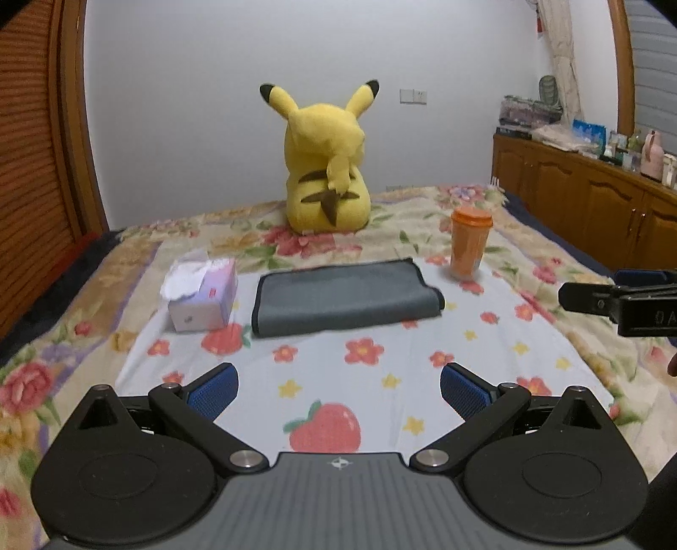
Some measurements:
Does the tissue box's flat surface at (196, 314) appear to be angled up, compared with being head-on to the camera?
No.

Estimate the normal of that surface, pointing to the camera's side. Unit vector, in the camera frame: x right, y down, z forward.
(0.14, 0.42, -0.90)

